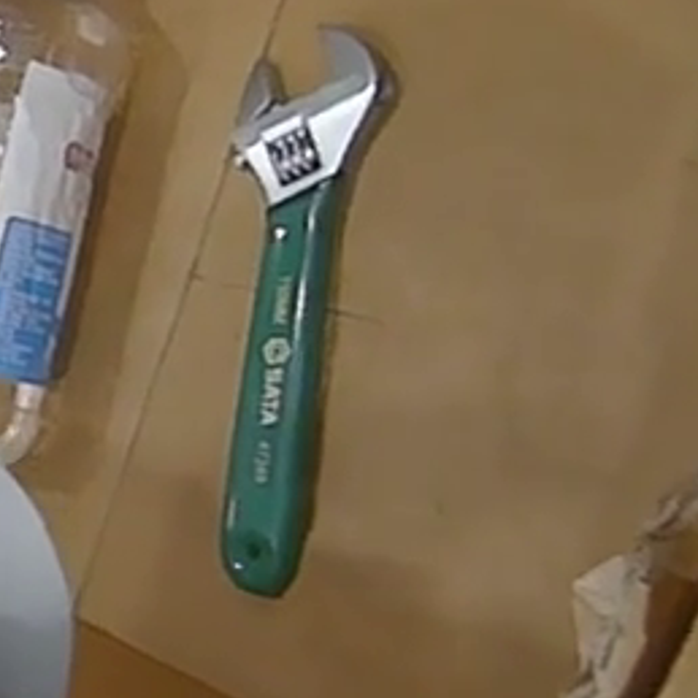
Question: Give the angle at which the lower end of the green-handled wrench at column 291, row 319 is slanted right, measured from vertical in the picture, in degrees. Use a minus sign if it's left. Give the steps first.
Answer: Ends: lower column 259, row 599; upper column 321, row 30
Result: -6

